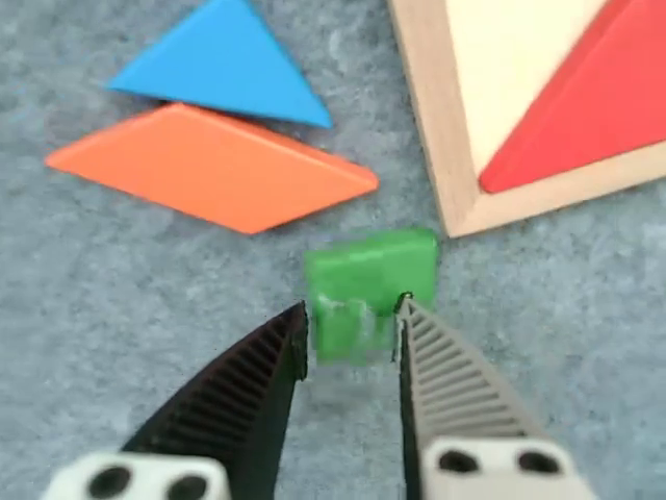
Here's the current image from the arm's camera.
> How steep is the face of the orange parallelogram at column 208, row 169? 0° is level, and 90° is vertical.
2°.
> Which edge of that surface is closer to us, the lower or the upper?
Upper.
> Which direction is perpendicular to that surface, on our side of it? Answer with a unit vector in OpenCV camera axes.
(0.05, 0.54, -0.84)
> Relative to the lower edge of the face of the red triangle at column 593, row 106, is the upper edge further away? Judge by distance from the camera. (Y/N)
N
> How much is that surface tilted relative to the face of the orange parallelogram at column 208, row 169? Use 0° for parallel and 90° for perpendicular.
1°.
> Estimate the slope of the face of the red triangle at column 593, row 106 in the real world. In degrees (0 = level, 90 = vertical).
1°.
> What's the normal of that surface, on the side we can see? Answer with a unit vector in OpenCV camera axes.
(0.03, 0.54, -0.84)
